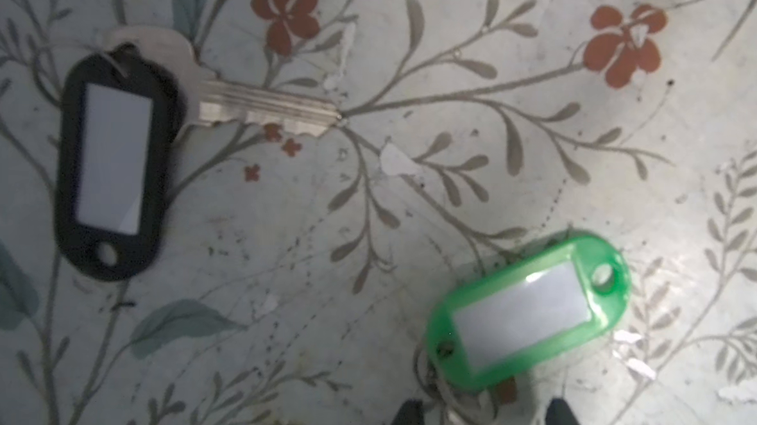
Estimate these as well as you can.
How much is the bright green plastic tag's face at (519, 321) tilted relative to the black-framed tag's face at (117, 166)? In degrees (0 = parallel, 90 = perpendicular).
5°.
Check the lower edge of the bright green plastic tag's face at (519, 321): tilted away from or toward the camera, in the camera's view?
Away from the camera.
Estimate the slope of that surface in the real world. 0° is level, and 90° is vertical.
1°.
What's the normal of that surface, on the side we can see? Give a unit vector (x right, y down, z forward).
(-0.21, 0.15, -0.97)
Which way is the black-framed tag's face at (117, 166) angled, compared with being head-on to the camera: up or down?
Down.
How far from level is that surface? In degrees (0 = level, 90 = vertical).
5°.
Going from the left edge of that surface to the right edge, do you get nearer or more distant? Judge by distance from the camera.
Nearer.
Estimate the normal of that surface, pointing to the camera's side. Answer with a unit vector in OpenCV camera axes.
(-0.20, 0.25, -0.95)
